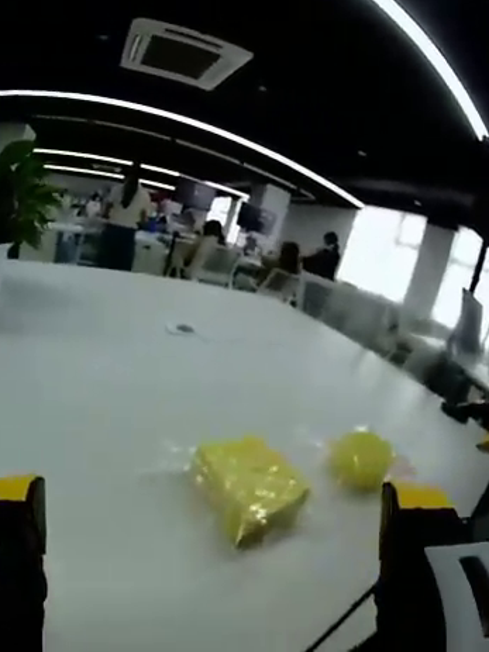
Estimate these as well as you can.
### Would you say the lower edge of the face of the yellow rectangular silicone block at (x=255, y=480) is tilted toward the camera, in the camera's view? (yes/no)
yes

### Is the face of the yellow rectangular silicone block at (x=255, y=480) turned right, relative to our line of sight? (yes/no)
yes

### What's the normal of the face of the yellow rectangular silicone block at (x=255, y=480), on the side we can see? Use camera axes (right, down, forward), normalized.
(0.30, -0.91, -0.28)

